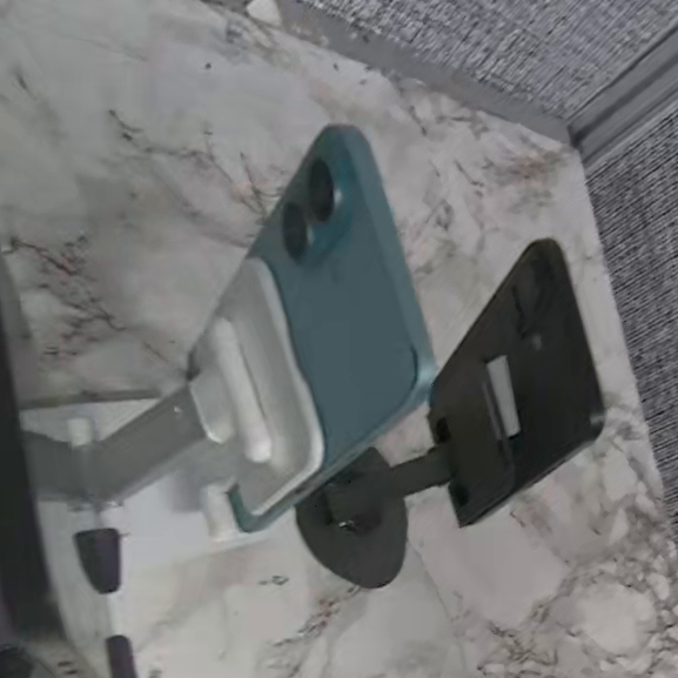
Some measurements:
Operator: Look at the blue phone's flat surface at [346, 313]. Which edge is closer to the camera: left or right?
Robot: Right.
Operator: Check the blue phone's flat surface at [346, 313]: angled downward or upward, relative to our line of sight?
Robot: Down.
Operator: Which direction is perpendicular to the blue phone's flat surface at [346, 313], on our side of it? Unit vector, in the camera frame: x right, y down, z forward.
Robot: (-0.81, 0.12, -0.58)
